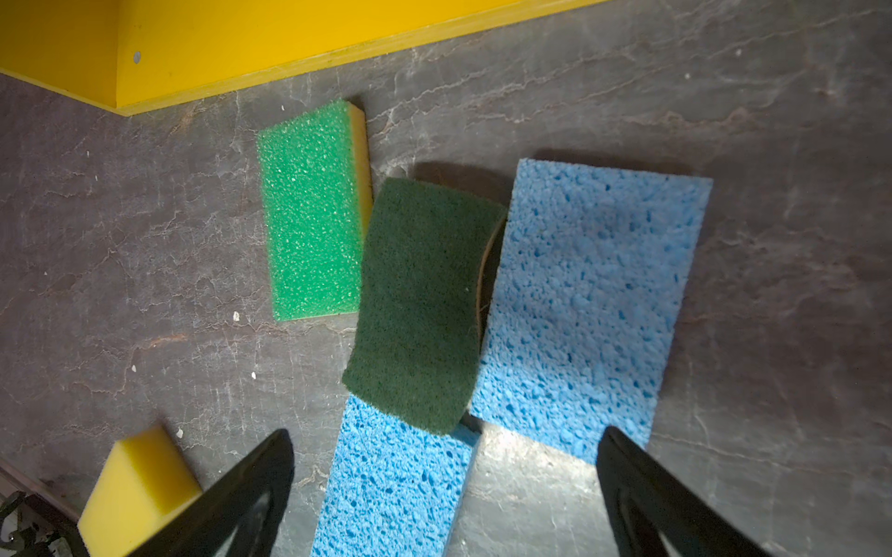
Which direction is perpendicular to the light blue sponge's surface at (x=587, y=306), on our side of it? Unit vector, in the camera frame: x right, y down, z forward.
[-0.35, 0.02, -0.94]
